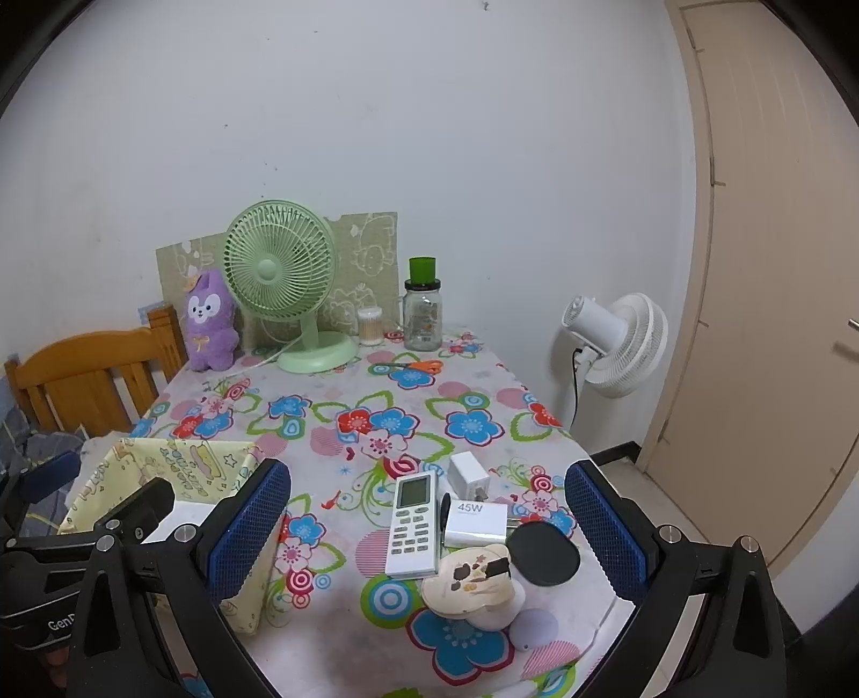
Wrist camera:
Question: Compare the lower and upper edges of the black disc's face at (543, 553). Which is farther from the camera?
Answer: upper

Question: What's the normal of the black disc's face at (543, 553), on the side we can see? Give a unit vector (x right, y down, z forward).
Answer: [-0.02, -0.91, -0.41]

